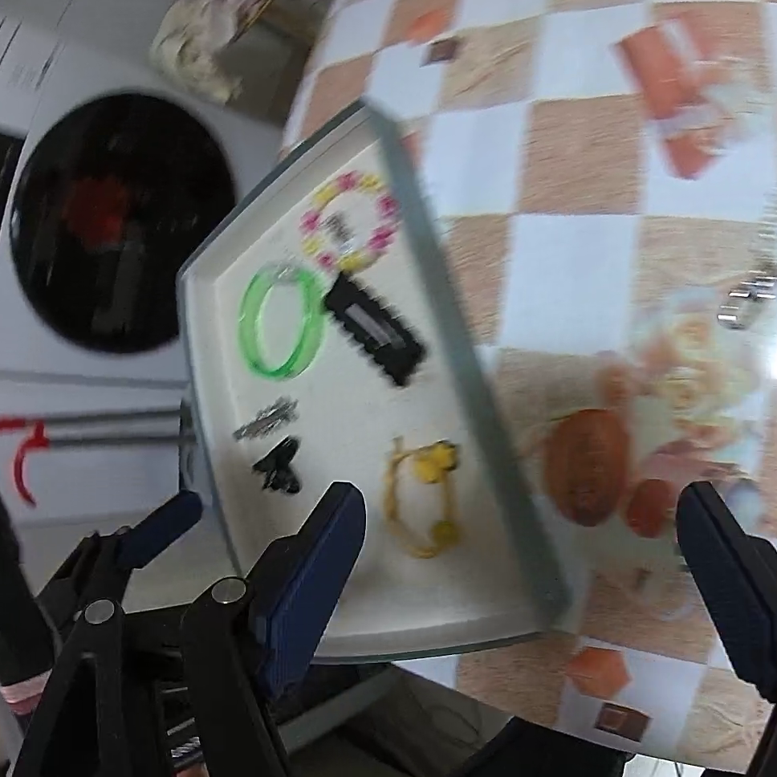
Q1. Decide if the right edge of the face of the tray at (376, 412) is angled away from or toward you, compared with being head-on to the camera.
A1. toward

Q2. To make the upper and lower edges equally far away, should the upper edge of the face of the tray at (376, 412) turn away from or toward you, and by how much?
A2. turn it 3° away from me

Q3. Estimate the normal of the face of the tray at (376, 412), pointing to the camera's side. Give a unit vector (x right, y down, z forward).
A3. x=-0.63, y=0.00, z=-0.78

